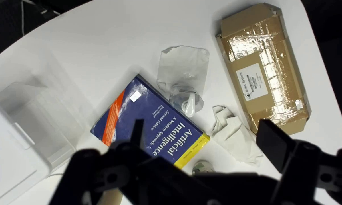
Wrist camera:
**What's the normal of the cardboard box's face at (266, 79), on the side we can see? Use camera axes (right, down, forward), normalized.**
x=-0.11, y=0.28, z=-0.95

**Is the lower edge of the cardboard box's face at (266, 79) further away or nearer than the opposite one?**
further away

